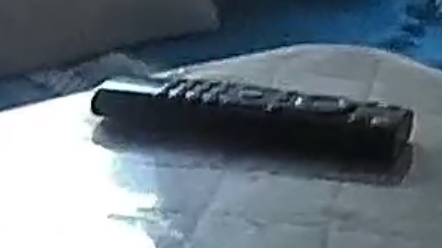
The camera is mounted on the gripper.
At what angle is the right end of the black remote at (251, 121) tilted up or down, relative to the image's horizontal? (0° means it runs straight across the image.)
down by 8 degrees
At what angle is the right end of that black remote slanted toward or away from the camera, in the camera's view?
toward by 19 degrees
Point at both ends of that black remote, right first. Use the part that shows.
(411, 146) and (91, 100)
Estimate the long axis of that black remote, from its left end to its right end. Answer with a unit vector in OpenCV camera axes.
[0.93, 0.13, -0.35]
